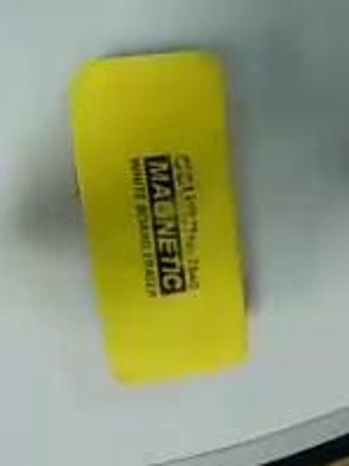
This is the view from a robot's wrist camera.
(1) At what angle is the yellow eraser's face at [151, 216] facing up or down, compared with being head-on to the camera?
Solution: Down by 10°
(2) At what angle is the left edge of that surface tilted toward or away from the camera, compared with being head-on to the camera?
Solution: Toward by 5°
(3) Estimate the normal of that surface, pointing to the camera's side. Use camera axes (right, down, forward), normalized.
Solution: (0.14, 0.20, -0.97)
